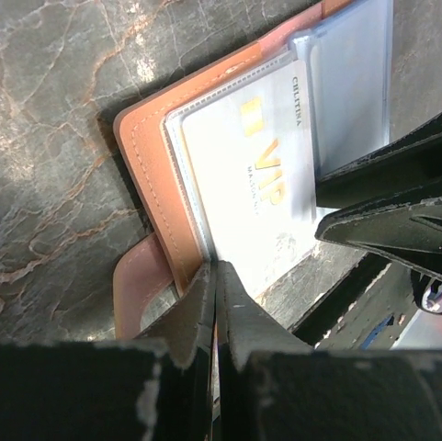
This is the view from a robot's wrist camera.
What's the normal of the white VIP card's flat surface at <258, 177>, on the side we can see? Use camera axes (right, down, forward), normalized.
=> (0.67, 0.31, -0.67)
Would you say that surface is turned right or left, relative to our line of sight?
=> right
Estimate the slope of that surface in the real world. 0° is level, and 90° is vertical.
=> 3 deg
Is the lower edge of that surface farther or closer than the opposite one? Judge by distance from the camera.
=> farther
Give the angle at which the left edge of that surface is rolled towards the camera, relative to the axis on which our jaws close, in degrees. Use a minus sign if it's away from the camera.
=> 42
